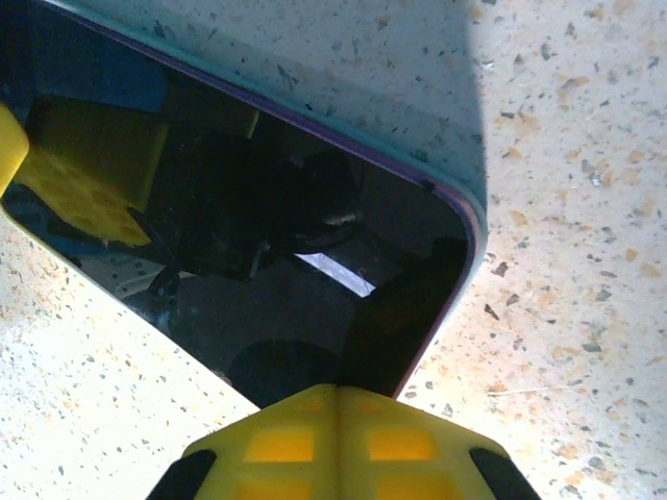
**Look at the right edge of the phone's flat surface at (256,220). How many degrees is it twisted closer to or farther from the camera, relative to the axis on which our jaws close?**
Closer by 24°.

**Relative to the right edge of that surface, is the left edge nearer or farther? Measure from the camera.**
Farther.

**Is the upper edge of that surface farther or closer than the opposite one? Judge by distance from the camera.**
Closer.

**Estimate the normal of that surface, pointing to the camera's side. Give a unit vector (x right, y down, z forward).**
(-0.42, 0.24, -0.87)

